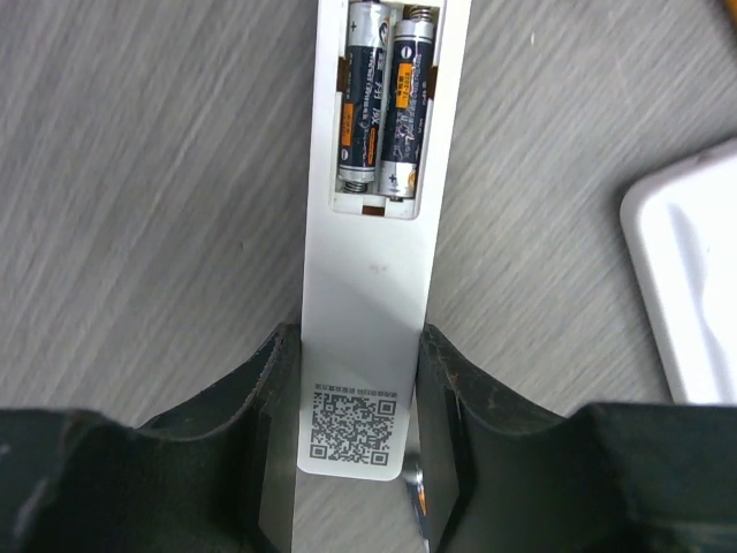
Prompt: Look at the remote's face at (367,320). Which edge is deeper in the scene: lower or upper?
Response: The lower edge.

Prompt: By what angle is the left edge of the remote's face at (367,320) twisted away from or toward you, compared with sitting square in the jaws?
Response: Away from me by 1°.

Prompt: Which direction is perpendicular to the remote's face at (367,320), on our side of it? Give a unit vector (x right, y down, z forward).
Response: x=-0.01, y=0.29, z=-0.96

